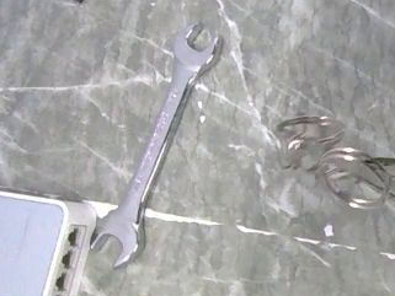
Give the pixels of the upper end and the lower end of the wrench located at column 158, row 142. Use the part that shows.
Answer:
column 206, row 27 and column 107, row 266
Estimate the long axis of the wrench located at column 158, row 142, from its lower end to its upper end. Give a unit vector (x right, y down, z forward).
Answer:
[0.34, -0.94, -0.01]
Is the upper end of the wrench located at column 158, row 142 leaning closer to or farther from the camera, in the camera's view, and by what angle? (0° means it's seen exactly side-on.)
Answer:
1 degree closer
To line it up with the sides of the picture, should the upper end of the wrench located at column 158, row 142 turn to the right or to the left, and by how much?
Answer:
turn it 22 degrees left
